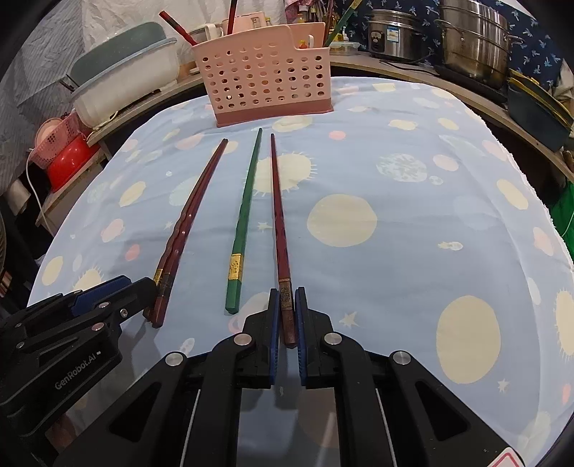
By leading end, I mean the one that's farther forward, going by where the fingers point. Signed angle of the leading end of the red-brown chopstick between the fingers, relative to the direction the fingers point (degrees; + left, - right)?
6
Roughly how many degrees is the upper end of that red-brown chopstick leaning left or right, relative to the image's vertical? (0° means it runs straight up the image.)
left by 5 degrees
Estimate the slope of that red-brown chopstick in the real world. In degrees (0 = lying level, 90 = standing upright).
1 degree
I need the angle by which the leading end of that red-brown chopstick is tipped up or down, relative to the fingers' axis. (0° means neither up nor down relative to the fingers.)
up by 36 degrees
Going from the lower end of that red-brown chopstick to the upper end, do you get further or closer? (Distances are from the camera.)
further
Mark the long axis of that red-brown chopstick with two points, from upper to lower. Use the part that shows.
(272, 133) and (290, 348)
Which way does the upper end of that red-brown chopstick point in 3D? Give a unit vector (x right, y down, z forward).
(-0.08, -0.75, 0.66)
